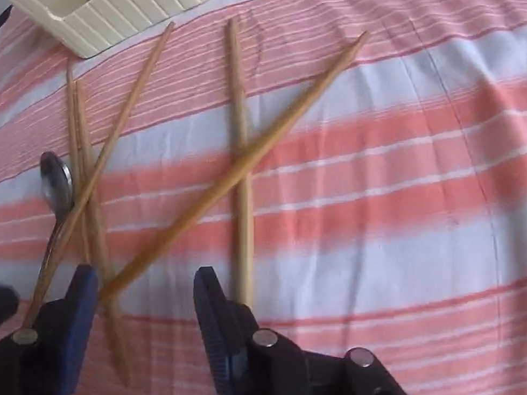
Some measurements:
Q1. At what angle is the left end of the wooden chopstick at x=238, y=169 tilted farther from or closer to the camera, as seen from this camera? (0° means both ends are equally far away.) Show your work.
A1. Ends: left x=98, y=300; right x=367, y=32
Axis, right to left (right, down, forward): x=-0.72, y=0.69, z=-0.03
Result: 2 degrees closer to the camera

